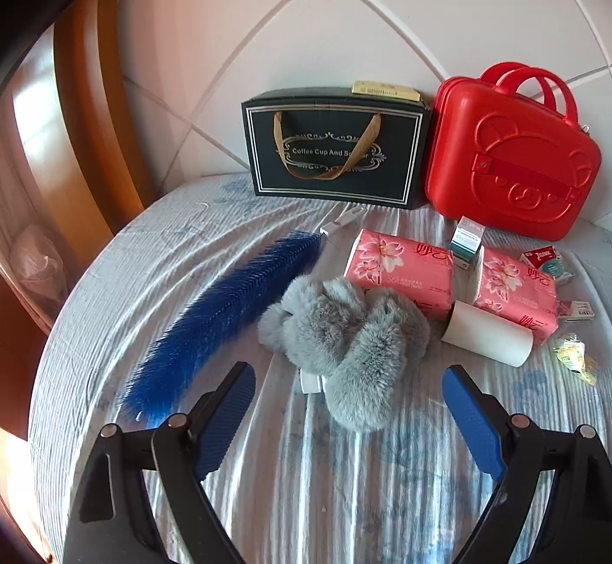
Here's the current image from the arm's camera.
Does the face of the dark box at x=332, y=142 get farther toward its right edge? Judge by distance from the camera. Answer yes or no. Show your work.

Normal (right, down, forward): x=-0.24, y=0.75, z=-0.61
Result: no

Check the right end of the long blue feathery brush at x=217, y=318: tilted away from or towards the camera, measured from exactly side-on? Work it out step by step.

Ends: right x=316, y=231; left x=130, y=413
Axis, left to right (right, down, forward): x=0.61, y=-0.61, z=0.50
Result: away from the camera

